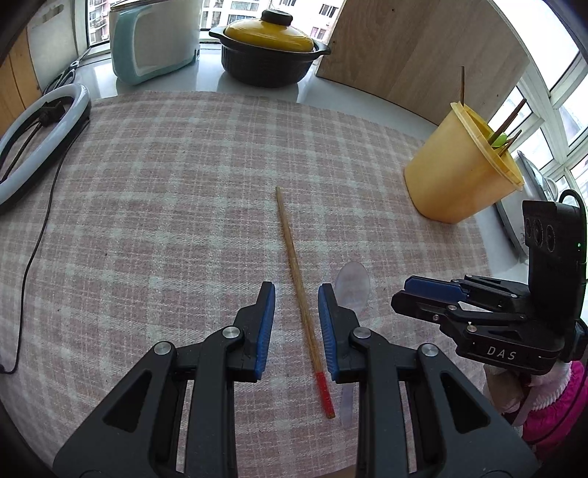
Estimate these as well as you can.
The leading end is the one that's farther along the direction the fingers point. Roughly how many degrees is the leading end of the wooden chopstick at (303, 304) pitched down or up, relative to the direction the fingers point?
up by 52 degrees

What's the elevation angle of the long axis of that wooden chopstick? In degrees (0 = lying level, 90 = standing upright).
1 degree

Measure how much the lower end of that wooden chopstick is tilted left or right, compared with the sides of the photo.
right by 13 degrees

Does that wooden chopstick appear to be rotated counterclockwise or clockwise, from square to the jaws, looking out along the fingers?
counterclockwise

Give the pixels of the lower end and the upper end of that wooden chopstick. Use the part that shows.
(330, 418) and (276, 186)

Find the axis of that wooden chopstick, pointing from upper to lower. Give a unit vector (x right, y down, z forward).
x=0.21, y=0.91, z=-0.35

